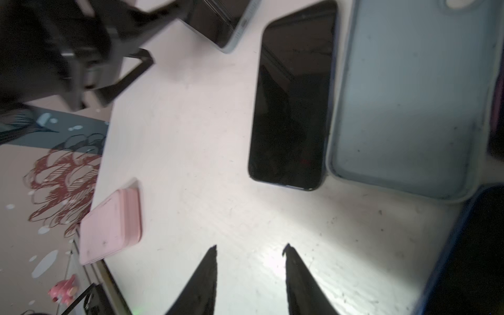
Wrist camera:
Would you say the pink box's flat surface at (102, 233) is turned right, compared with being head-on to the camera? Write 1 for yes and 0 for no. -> 0
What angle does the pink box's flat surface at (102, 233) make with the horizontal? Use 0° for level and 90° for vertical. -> 1 degree
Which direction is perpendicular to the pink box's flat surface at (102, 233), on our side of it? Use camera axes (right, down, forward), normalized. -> x=-0.54, y=-0.10, z=-0.83
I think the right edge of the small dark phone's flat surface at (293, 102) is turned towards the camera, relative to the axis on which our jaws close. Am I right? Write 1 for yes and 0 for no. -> 1
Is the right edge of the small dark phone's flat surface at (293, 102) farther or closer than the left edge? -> closer
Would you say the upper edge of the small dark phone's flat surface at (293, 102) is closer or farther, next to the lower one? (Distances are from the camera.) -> farther
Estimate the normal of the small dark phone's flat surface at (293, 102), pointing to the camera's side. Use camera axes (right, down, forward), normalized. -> x=-0.55, y=-0.09, z=-0.83
